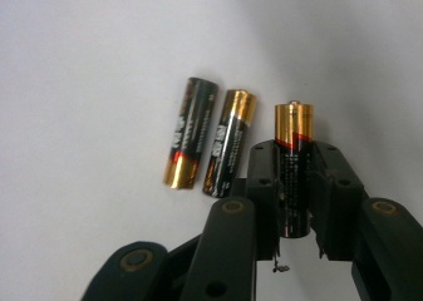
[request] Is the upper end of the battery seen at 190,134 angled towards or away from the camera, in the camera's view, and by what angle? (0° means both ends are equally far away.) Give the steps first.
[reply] Ends: upper 203,79; lower 177,189
Axis, lower to upper (right, down, forward): x=0.23, y=-0.97, z=-0.06
Result: 1° towards
